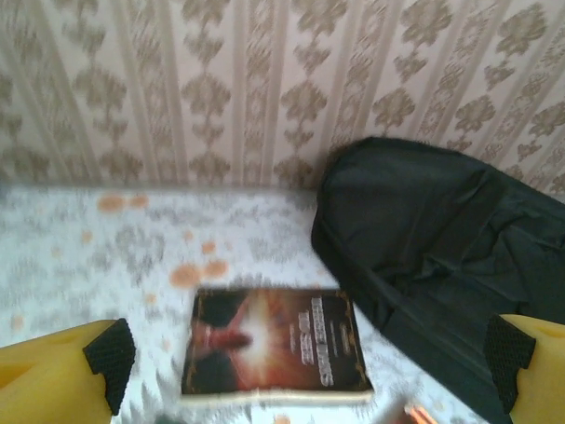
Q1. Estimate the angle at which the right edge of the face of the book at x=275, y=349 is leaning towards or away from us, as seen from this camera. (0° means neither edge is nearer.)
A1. away from us by 6 degrees

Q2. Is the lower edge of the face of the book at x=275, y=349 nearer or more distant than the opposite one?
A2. nearer

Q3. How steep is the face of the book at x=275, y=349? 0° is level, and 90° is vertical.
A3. 2 degrees

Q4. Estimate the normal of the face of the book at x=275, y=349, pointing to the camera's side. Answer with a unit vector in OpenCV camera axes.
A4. [0.11, -0.74, -0.66]

